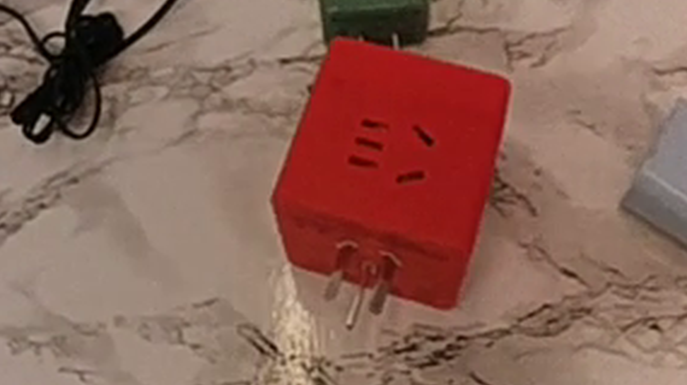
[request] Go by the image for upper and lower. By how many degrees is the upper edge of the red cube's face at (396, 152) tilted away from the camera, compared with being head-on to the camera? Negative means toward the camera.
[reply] 26
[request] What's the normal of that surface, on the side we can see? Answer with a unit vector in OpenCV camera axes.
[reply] (-0.02, -0.40, -0.92)
